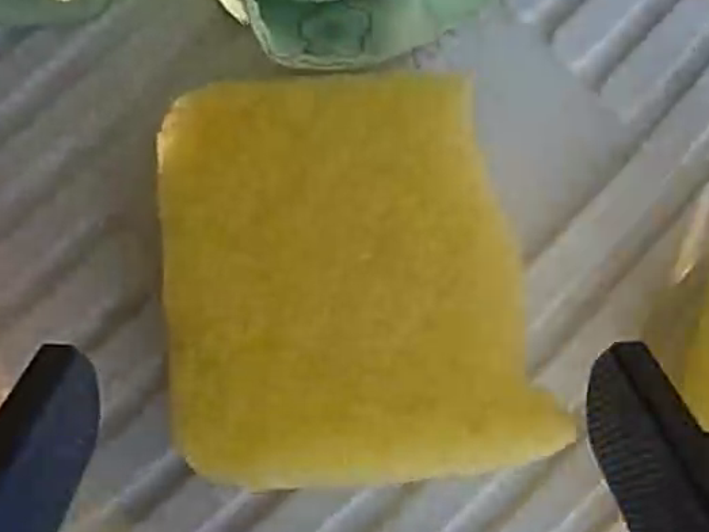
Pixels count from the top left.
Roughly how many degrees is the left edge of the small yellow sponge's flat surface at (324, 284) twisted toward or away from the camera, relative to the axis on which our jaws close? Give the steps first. Normal (right, down, forward): x=-0.05, y=-0.41, z=-0.91
Line between the fingertips: x=1.00, y=0.00, z=0.02
Result: 4 degrees away
